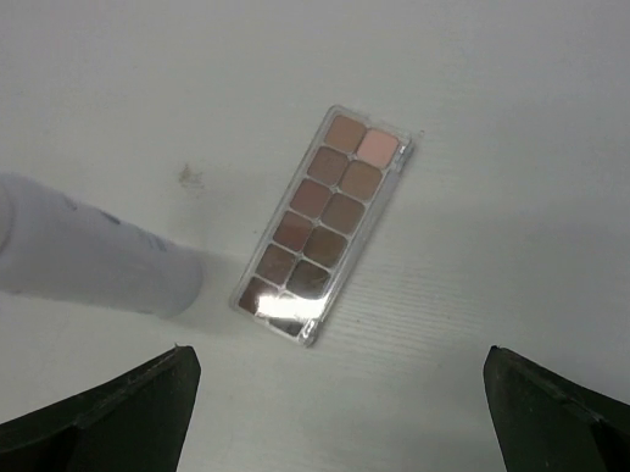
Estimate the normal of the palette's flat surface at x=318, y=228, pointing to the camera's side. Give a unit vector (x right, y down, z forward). (-0.22, -0.24, -0.95)
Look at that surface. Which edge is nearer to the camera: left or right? right
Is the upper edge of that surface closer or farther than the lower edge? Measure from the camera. farther
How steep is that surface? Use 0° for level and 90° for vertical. 1 degree
